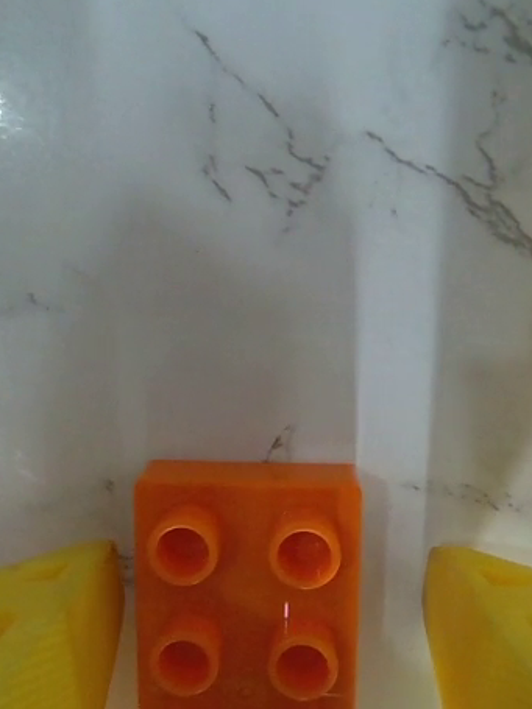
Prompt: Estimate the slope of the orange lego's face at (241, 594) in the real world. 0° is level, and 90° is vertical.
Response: 4°

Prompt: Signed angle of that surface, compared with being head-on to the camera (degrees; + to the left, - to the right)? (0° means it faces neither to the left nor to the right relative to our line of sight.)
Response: 5

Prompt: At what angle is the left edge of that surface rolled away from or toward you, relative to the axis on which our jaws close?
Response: Away by 1°

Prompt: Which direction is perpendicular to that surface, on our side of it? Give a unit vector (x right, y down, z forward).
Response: (-0.04, 0.07, -1.00)

